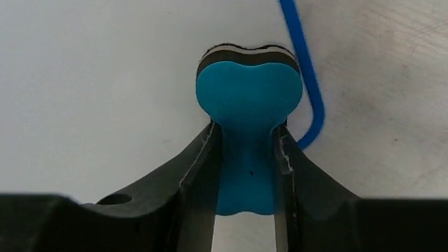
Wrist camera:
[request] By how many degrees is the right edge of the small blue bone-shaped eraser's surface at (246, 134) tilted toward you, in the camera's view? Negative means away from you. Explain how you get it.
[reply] Normal (right, down, forward): [-0.09, 0.48, -0.87]
Result: 2
